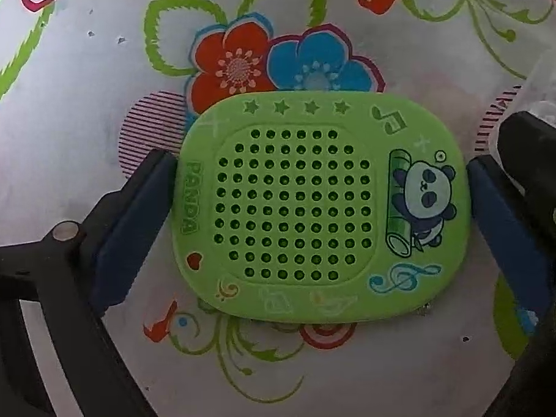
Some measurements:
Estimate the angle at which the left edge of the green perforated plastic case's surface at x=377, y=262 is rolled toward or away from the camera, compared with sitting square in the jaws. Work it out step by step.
Normal (right, down, forward): [-0.13, -0.08, -0.99]
Line between the fingertips: [1.00, 0.02, -0.09]
Result: 3 deg away
